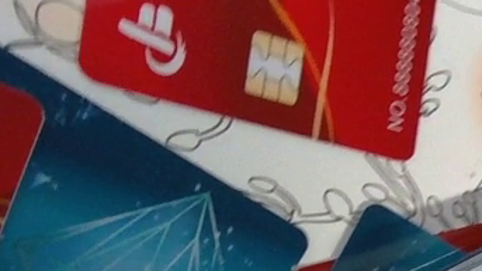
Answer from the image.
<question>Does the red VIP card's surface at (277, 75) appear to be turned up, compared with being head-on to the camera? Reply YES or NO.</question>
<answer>YES</answer>
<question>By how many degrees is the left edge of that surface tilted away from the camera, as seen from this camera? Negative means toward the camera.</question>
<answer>-6</answer>
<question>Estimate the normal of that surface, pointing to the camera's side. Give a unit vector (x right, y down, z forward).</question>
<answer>x=0.04, y=-0.24, z=-0.97</answer>
